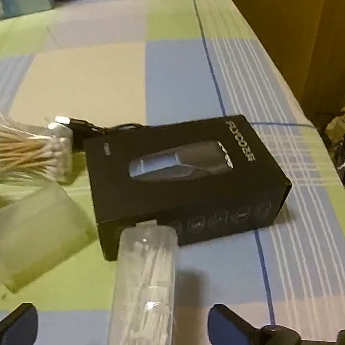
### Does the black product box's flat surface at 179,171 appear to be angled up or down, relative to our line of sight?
up

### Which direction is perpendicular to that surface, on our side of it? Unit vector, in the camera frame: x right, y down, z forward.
(0.01, -0.67, -0.74)

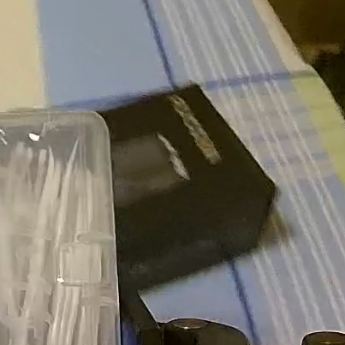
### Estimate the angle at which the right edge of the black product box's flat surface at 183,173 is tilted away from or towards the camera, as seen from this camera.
4° away

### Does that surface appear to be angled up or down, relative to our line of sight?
up

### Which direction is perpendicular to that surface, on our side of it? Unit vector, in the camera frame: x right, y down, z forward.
(0.04, -0.62, -0.78)

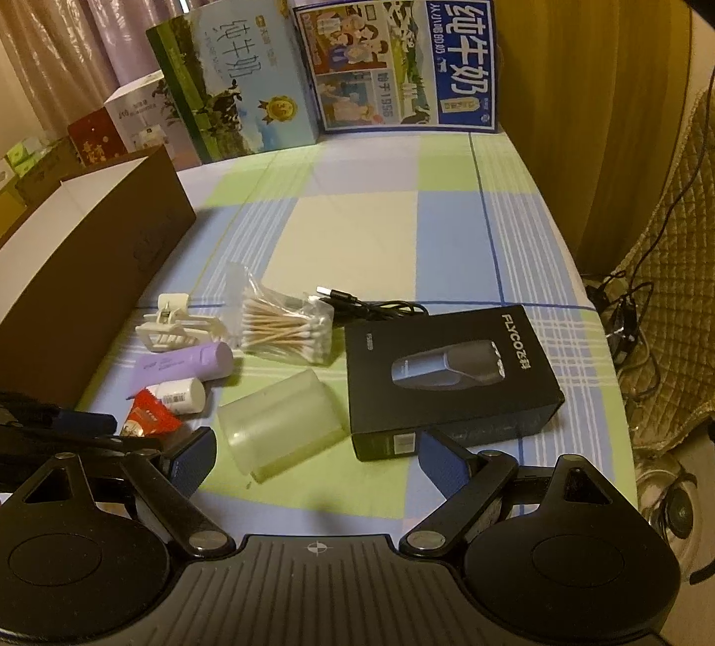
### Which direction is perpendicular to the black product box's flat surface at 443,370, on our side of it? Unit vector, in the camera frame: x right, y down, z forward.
(-0.12, -0.62, -0.77)

